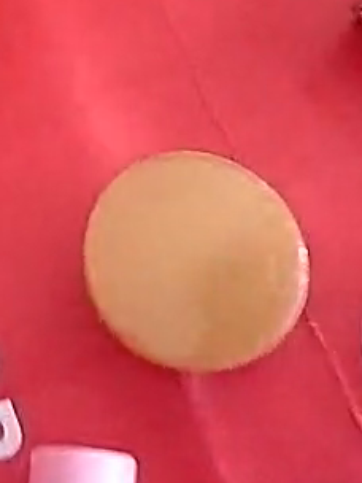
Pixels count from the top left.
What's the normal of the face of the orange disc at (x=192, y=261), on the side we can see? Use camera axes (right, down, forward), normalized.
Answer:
[0.31, -0.26, -0.91]
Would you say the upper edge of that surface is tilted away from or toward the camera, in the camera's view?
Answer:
Away.
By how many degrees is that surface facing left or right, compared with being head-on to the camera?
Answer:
19° right.
